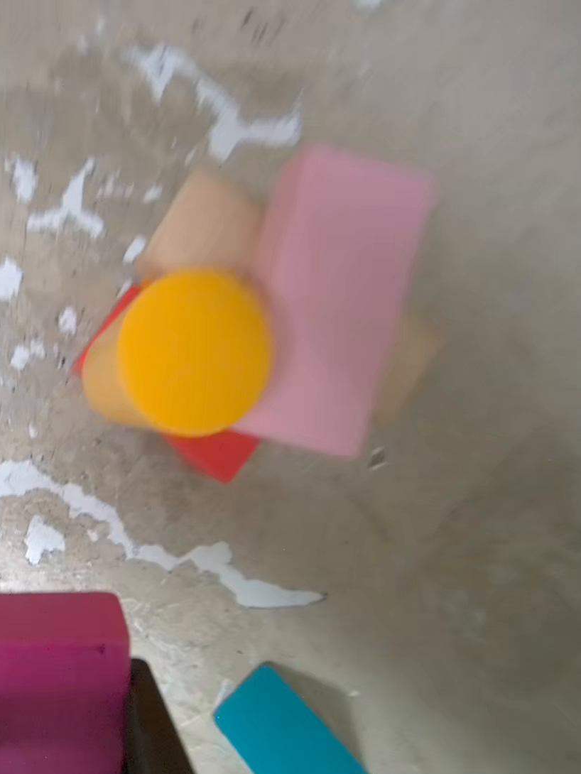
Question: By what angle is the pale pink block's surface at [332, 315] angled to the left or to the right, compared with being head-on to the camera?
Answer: To the right by 31°.

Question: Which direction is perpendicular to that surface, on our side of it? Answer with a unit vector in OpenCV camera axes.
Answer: (0.46, -0.03, -0.89)

